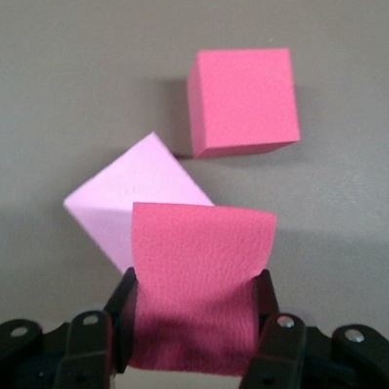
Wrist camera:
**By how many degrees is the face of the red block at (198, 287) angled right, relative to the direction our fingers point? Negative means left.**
3

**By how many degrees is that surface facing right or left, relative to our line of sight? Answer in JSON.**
{"direction": "left", "degrees": 1}

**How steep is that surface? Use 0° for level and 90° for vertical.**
13°

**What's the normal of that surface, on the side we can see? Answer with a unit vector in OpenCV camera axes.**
(-0.03, -0.21, -0.98)

